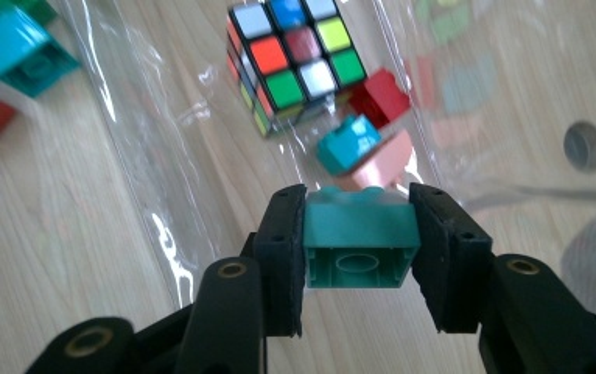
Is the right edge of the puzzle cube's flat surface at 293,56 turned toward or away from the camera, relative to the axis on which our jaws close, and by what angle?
17° away
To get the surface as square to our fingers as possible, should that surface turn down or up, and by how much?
turn it 22° down
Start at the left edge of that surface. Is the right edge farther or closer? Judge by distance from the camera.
farther
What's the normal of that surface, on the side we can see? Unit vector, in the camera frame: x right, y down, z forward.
x=0.20, y=-0.06, z=-0.98
